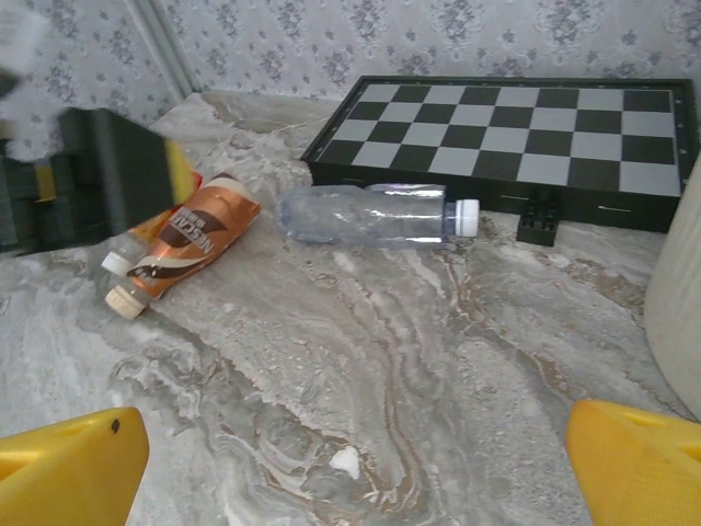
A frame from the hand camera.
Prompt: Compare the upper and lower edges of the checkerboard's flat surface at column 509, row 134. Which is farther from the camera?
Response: Upper

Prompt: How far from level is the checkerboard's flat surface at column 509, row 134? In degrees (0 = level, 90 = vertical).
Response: 0 degrees

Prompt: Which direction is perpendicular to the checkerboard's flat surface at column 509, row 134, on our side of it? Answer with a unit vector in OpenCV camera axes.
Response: x=-0.19, y=-0.65, z=-0.74

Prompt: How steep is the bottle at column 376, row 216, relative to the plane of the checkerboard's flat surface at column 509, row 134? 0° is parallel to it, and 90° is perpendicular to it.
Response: 1 degree

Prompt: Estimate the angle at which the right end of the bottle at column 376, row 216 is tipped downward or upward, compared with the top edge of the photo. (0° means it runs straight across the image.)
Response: Down by 1 degree

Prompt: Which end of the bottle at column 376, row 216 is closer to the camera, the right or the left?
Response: Right

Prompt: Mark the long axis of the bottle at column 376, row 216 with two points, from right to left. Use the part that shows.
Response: column 478, row 218 and column 276, row 214

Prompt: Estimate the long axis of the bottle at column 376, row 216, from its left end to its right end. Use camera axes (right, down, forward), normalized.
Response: x=0.97, y=0.05, z=-0.25

